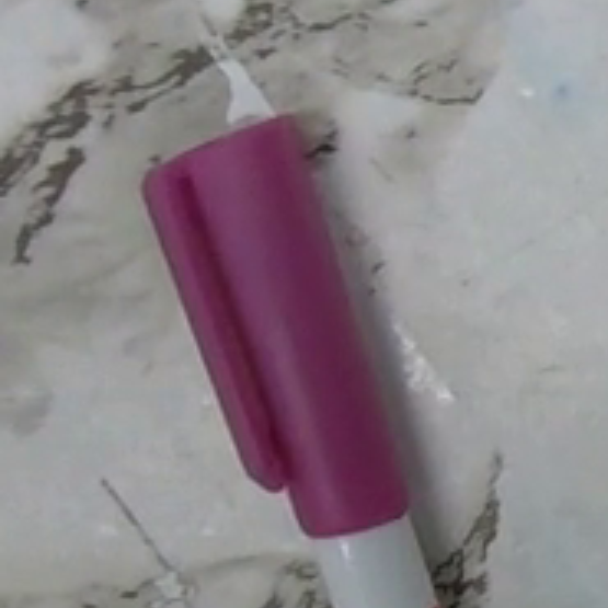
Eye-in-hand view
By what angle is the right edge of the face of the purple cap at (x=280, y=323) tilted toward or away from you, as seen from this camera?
2° toward.
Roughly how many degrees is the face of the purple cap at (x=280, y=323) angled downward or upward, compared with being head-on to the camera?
4° down.
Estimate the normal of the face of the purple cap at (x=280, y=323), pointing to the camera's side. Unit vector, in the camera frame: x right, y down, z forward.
x=-0.03, y=0.05, z=-1.00
